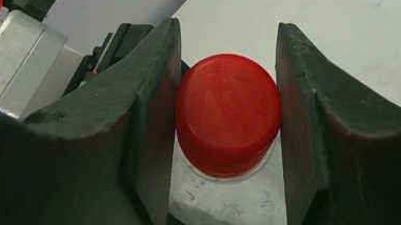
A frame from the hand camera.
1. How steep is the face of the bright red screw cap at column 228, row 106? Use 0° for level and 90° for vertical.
22°.
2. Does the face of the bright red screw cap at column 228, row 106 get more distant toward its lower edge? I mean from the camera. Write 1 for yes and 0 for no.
0
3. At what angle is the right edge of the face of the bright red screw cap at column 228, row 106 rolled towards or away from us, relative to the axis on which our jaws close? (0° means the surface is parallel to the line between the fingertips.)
Away from us by 2°.
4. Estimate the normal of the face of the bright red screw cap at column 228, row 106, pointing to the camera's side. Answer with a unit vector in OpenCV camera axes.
(-0.02, -0.32, -0.95)
